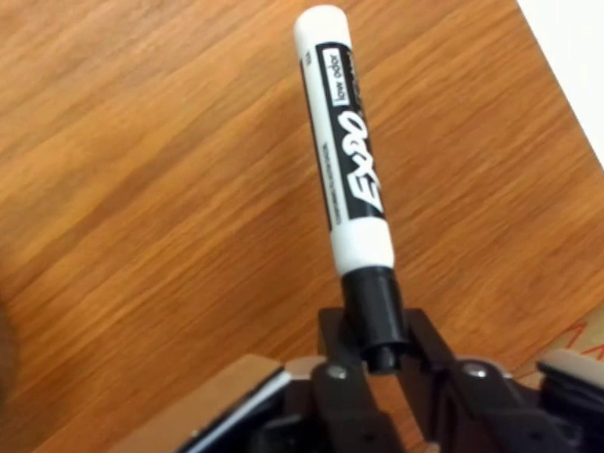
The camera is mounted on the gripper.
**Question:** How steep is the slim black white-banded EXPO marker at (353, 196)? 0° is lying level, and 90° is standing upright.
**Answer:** 34 degrees.

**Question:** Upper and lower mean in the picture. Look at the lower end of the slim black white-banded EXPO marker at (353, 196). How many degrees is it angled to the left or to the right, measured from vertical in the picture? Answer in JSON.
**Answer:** {"direction": "right", "degrees": 11}

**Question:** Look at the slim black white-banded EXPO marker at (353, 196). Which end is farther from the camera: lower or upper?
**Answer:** Upper.

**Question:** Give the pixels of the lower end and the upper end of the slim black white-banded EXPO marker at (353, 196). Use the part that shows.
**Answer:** (387, 372) and (316, 6)

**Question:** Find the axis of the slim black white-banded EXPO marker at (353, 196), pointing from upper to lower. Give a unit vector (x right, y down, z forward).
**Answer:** [0.14, 0.90, -0.42]

